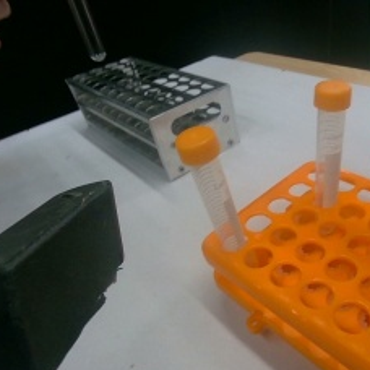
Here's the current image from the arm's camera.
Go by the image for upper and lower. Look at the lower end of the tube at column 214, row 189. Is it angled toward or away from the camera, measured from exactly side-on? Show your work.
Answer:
Ends: lower column 236, row 249; upper column 191, row 127
Axis, upper to lower (right, down, forward): [0.31, 0.73, 0.61]
Result: Away from the camera
